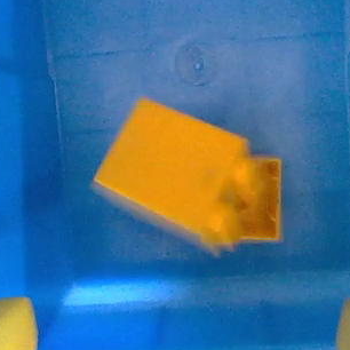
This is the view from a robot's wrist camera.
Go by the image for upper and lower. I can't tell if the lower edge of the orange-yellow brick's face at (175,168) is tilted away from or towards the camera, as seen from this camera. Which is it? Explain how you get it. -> Normal (right, down, forward): x=-0.18, y=-0.31, z=-0.93
Result: Towards
